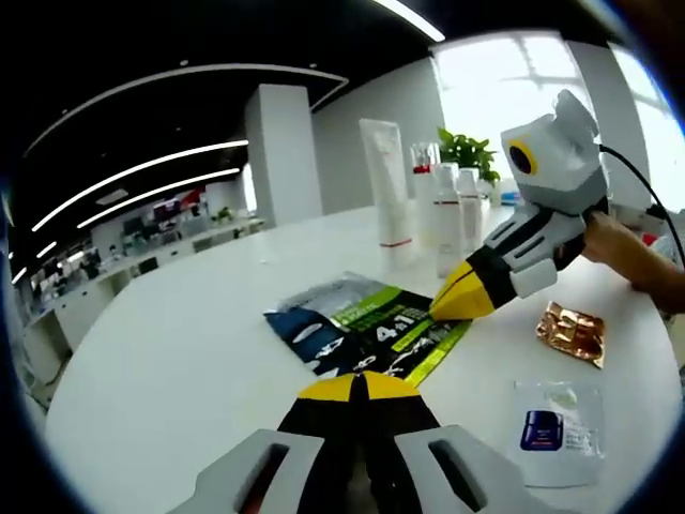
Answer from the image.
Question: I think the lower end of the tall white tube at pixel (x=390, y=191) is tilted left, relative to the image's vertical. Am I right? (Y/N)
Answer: N

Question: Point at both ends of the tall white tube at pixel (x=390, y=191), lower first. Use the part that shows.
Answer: (x=400, y=267) and (x=376, y=116)

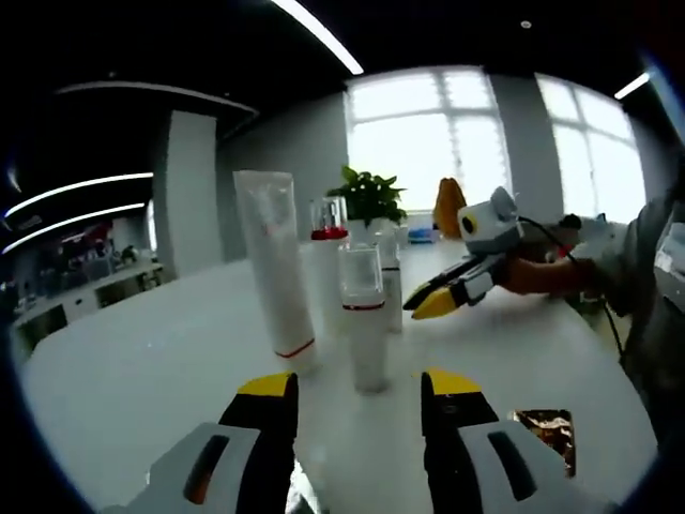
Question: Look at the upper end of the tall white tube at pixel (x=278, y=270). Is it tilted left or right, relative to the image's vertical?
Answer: Left

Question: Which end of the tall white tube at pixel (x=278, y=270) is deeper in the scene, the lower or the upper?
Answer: The lower end

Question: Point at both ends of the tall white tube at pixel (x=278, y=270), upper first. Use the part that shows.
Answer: (x=264, y=166) and (x=302, y=371)

